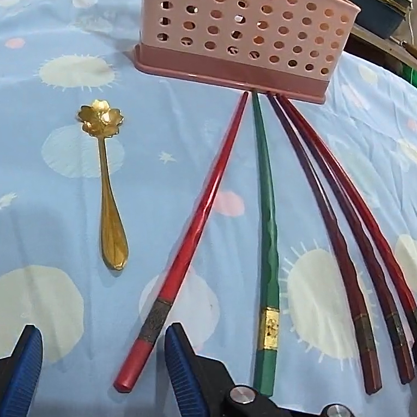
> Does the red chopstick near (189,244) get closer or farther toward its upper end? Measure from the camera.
Farther.
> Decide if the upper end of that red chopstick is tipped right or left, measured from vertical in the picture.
Right.
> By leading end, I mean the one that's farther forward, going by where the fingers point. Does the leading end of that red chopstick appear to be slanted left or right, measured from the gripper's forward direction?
Right.
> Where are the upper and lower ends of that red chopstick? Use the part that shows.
(245,91) and (120,392)
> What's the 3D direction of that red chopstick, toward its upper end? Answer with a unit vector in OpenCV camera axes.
x=0.26, y=-0.67, z=0.69
